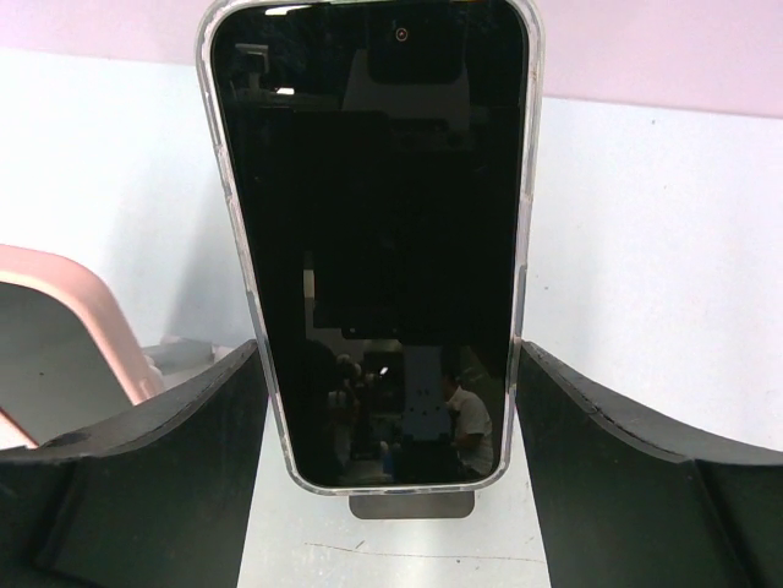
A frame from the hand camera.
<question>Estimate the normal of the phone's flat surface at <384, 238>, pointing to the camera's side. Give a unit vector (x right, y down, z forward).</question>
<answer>(0.01, 0.48, -0.88)</answer>
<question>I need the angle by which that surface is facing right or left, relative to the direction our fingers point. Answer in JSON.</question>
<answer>{"direction": "right", "degrees": 1}</answer>
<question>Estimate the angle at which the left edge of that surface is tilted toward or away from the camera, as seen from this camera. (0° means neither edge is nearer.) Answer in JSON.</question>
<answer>{"direction": "none", "degrees": 0}</answer>
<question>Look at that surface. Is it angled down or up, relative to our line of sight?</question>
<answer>down</answer>
